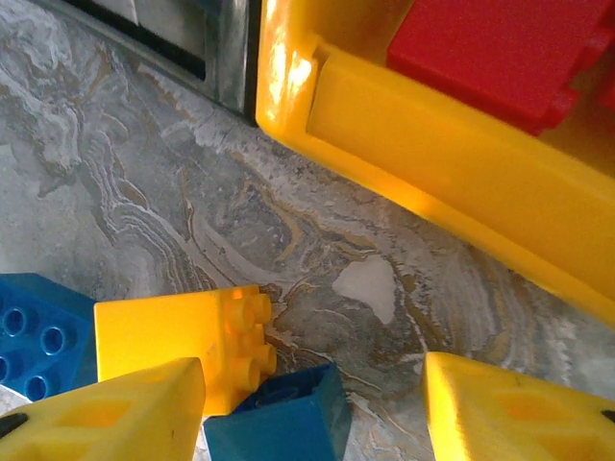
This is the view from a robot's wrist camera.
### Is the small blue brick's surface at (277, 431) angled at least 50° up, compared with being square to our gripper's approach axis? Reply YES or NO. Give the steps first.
Normal (right, down, forward): [-0.20, -0.09, -0.98]
Fingers: [0.00, -0.43, 0.91]
Result: NO

